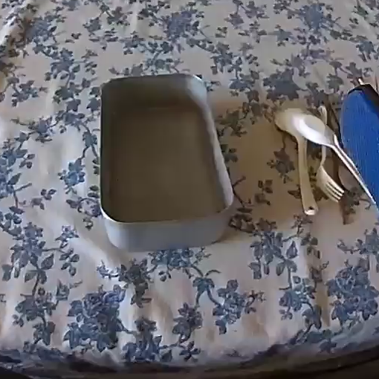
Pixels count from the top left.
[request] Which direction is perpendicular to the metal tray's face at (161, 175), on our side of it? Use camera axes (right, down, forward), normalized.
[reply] [0.01, -0.58, -0.81]
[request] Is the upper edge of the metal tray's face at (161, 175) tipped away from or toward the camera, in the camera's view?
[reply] away from the camera
